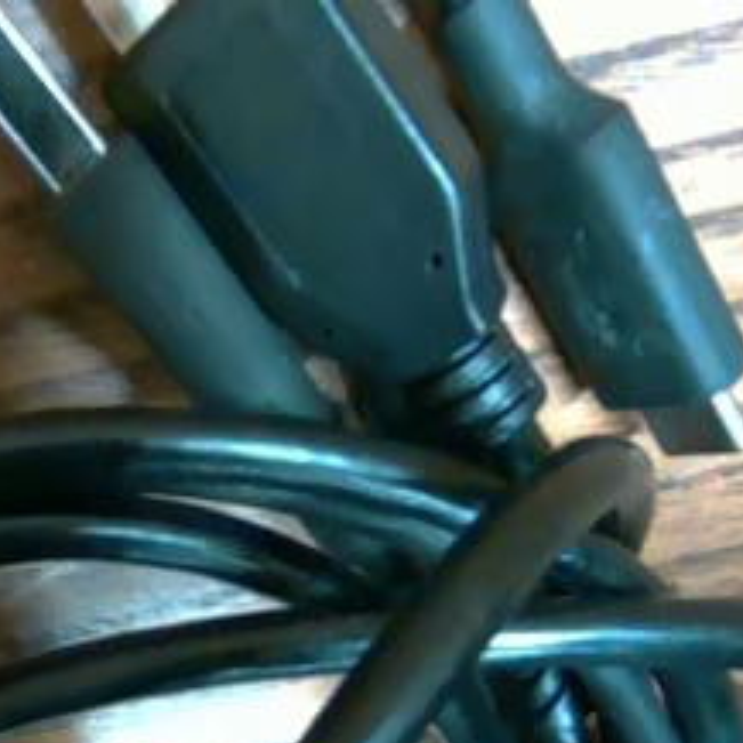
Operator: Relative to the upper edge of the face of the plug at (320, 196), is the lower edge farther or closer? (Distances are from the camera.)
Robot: farther
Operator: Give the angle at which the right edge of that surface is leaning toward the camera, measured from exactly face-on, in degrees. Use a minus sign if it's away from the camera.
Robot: 2
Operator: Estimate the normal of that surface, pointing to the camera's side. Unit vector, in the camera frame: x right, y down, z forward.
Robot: (0.00, 0.30, -0.95)
